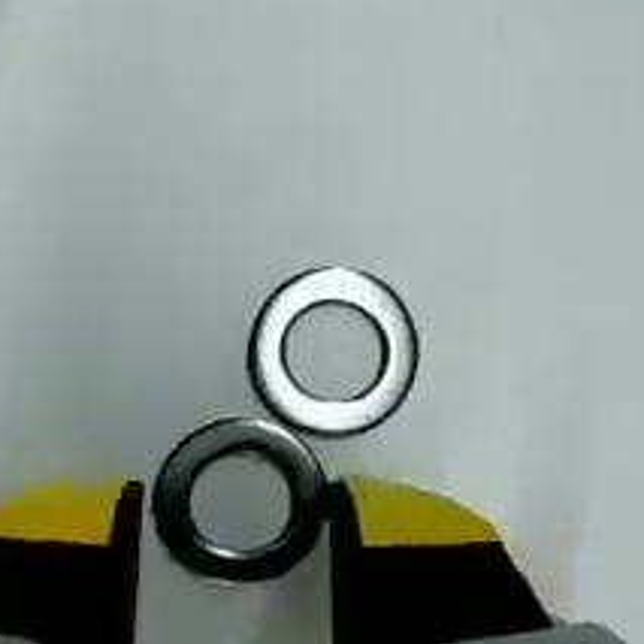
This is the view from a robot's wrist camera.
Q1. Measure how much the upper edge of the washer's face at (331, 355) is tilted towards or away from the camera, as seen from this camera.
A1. 6 degrees away from the camera

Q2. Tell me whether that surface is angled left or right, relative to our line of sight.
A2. Right

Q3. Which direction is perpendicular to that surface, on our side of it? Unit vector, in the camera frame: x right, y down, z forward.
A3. x=0.15, y=-0.15, z=-0.98

